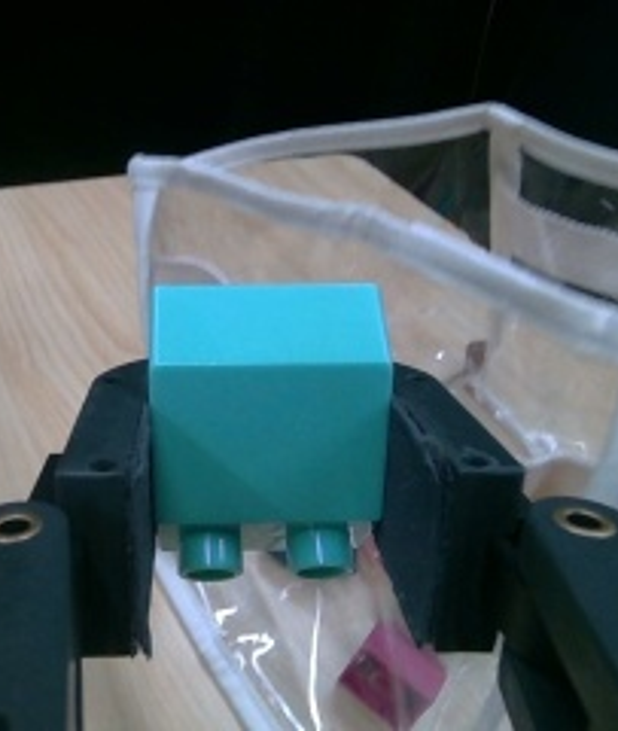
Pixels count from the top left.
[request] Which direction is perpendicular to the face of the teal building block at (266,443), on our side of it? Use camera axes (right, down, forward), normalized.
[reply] x=0.15, y=0.19, z=-0.97
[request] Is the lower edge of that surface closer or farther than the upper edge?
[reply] farther
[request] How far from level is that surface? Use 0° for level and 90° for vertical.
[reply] 60 degrees
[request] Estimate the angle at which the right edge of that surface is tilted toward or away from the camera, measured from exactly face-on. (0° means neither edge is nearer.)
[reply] 5 degrees away from the camera
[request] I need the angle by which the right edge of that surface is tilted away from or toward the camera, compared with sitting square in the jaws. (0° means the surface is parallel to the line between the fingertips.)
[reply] 0 degrees
